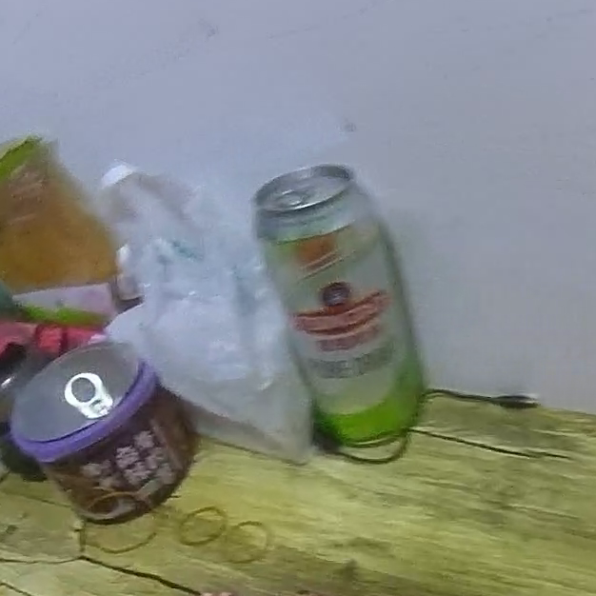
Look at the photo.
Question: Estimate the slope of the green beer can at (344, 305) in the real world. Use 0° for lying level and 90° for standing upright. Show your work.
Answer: Ends: lower (381, 445); upper (304, 167)
Axis, upper to lower (right, down, forward): x=0.27, y=0.85, z=0.46
Up: x=-0.27, y=-0.81, z=-0.51
Result: 87 deg.

